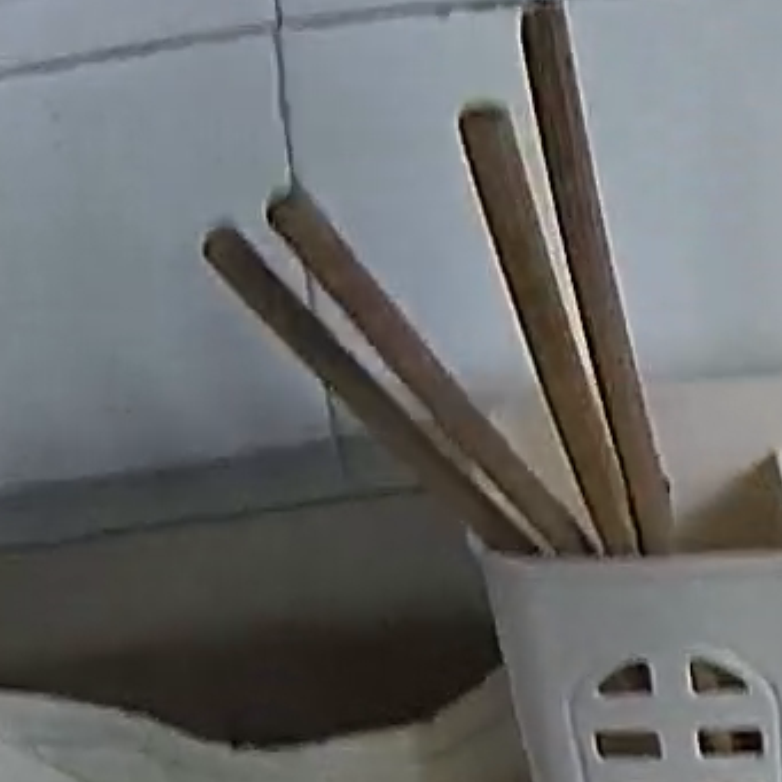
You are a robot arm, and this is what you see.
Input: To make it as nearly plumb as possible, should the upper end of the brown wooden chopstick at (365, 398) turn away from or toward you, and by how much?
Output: turn it away from me by 16°
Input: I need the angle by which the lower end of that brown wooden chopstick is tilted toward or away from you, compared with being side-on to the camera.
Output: away by 40°
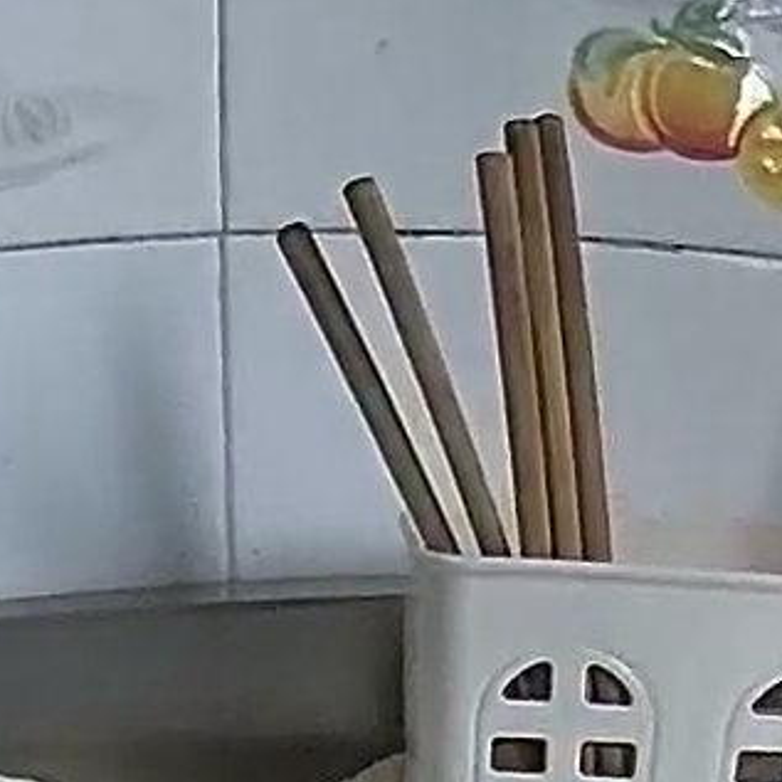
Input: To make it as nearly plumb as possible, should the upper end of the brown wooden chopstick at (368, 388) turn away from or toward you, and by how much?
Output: turn it away from me by 22°
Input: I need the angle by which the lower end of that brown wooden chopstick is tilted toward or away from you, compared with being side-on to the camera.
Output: away by 26°
